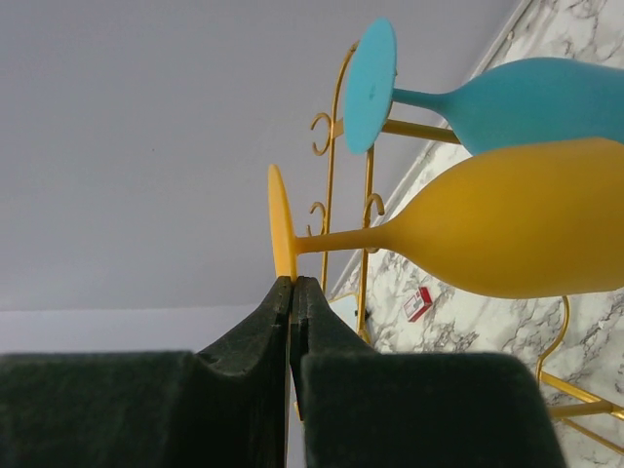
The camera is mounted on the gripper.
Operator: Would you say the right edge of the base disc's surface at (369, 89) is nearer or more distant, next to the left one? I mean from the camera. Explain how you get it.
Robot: Normal (right, down, forward): (-0.97, -0.07, -0.24)
Result: Nearer.
